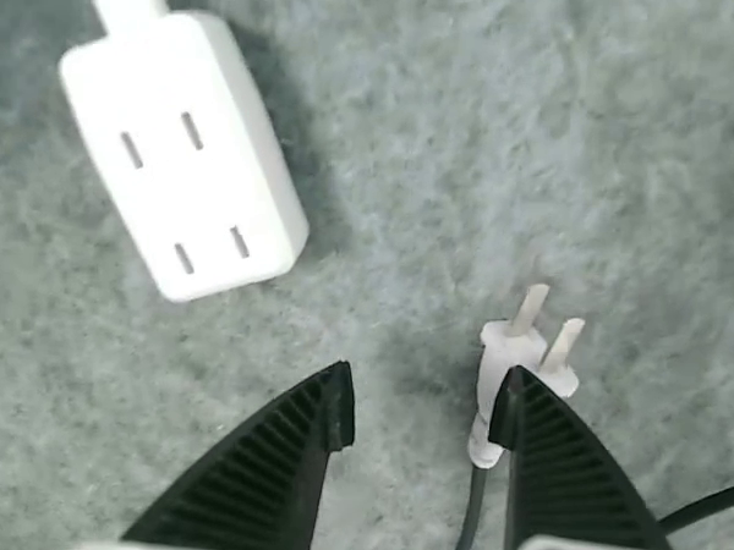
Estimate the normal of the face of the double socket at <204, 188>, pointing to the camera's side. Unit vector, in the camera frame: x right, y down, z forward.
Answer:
[-0.05, 0.37, -0.93]
